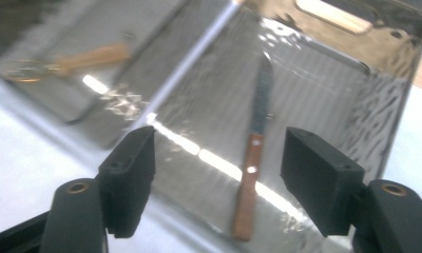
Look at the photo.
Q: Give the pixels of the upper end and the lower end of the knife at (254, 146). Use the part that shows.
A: (268, 55) and (240, 239)
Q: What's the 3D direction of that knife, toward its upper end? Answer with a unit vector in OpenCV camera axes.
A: [0.22, -0.89, 0.40]
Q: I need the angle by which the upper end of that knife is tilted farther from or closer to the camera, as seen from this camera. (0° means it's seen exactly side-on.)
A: 25 degrees farther from the camera
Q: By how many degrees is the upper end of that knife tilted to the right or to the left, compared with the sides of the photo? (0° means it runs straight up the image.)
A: 9 degrees to the right
